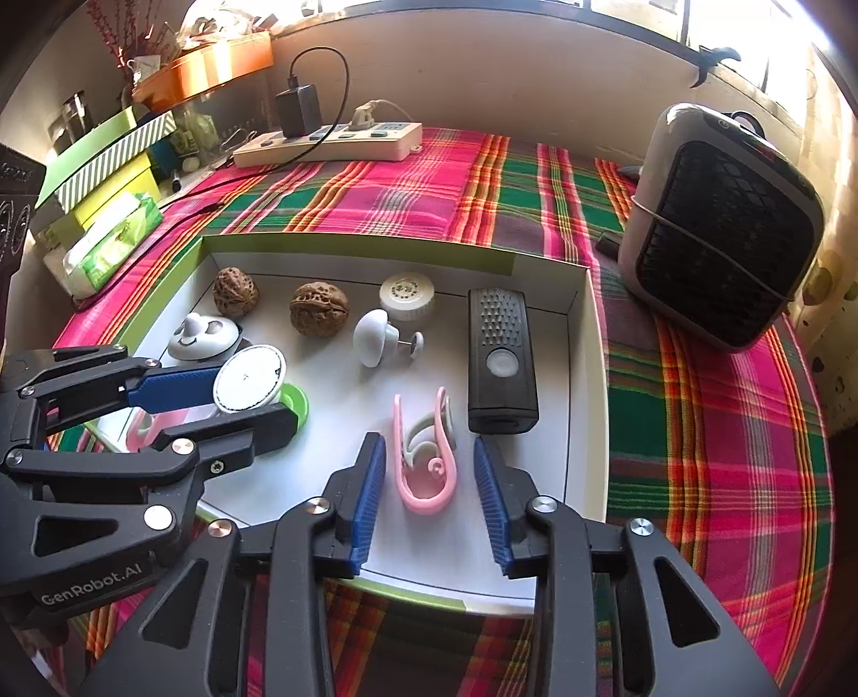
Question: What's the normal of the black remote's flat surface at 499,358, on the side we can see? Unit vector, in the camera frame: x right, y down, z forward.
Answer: (-0.04, -0.57, -0.82)

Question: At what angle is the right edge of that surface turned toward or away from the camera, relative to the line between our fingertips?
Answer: Toward the camera by 3 deg.

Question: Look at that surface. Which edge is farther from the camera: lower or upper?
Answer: The upper edge.

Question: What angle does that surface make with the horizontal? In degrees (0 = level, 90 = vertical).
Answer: 2 deg.

